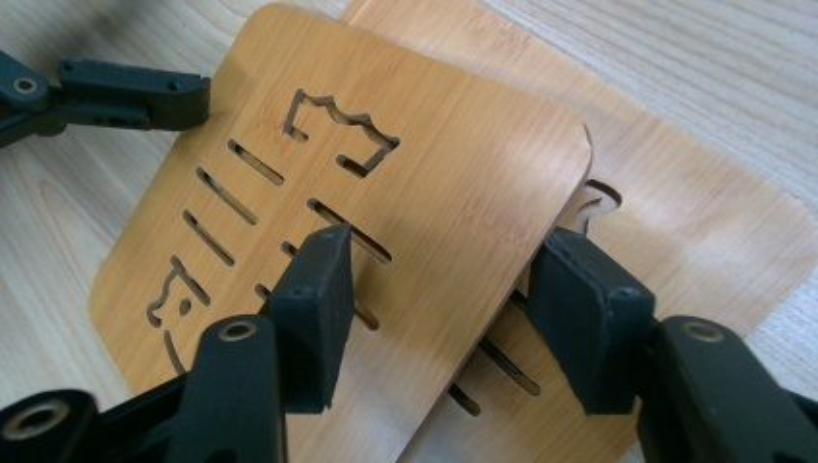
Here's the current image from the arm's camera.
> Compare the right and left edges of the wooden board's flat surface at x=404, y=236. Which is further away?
Left
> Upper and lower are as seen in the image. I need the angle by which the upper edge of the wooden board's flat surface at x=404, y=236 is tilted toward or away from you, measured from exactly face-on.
7° away
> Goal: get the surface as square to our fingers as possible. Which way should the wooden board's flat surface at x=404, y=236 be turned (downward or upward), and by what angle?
Turn it 25° down
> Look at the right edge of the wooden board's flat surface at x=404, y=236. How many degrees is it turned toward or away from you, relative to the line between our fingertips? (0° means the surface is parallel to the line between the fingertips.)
24° toward
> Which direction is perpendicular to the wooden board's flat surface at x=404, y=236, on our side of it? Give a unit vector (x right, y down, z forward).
(-0.39, -0.12, -0.91)
